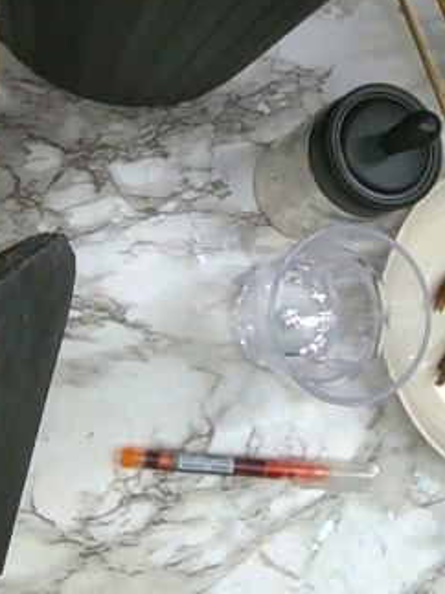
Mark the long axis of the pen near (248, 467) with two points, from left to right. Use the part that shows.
(120, 456) and (375, 478)
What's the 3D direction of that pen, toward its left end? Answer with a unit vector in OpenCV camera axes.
(-0.95, -0.17, -0.27)
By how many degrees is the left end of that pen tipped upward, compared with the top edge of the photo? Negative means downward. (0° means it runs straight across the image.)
5
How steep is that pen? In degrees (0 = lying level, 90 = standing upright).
1°
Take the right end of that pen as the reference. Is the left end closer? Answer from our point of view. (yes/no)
yes
